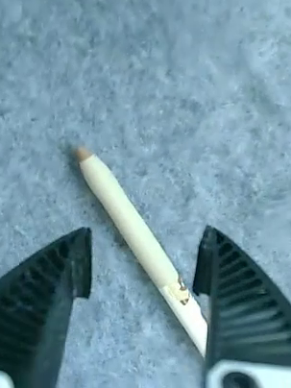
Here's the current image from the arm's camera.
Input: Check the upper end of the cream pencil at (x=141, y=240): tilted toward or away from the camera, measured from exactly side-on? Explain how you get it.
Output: Ends: upper (x=77, y=143); lower (x=213, y=350)
Axis, lower to upper (right, down, forward): x=-0.54, y=-0.82, z=-0.18
Result: toward
